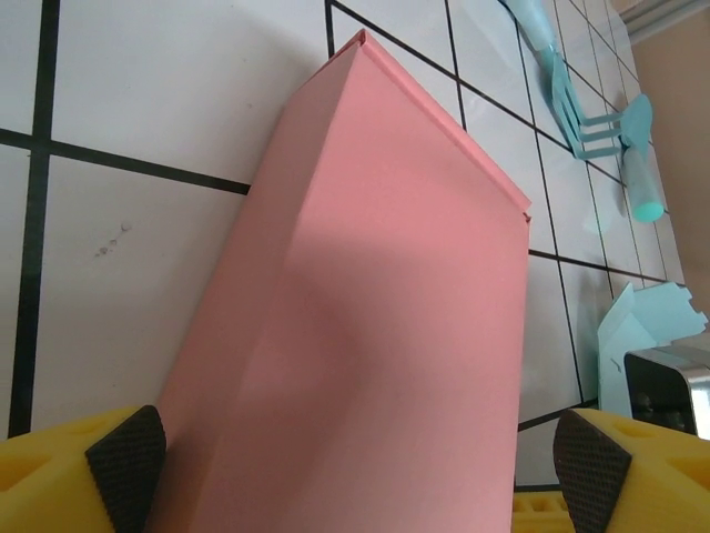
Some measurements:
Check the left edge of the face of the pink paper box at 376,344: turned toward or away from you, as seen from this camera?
toward
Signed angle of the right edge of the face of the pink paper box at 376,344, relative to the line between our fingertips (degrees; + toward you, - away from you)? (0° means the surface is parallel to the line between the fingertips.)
-41
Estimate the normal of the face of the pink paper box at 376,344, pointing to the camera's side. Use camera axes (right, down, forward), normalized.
(0.65, -0.22, -0.73)
